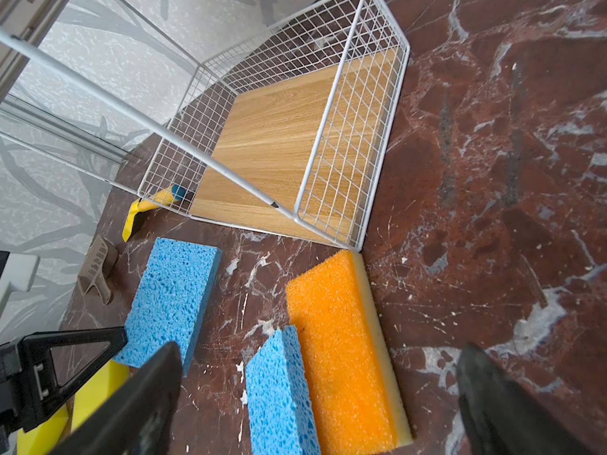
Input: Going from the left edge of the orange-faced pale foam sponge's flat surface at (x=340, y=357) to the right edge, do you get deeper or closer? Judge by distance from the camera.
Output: Closer.
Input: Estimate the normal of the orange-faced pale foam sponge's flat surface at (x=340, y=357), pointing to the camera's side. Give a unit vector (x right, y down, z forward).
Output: (-0.68, -0.30, -0.67)
